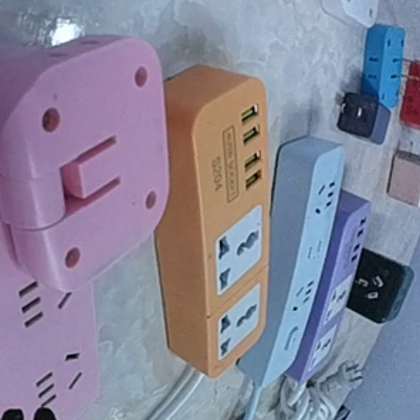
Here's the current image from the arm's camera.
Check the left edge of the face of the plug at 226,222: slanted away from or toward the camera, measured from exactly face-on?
Toward
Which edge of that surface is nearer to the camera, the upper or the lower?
Upper
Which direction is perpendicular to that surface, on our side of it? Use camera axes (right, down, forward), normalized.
(0.76, 0.33, -0.55)
